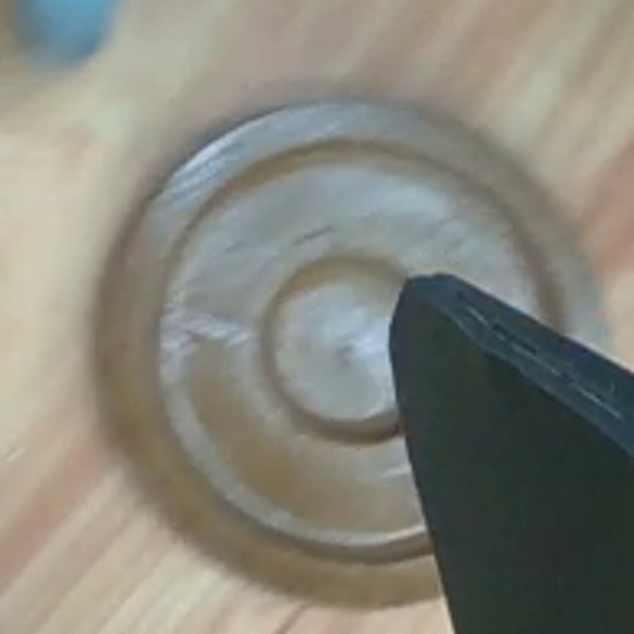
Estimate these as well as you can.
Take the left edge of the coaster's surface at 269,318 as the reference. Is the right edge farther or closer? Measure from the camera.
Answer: Farther.
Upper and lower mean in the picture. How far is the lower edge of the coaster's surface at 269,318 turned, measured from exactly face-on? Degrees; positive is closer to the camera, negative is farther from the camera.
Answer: -2
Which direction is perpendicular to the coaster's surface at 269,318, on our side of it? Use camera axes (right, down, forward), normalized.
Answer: (0.20, 0.03, -0.98)
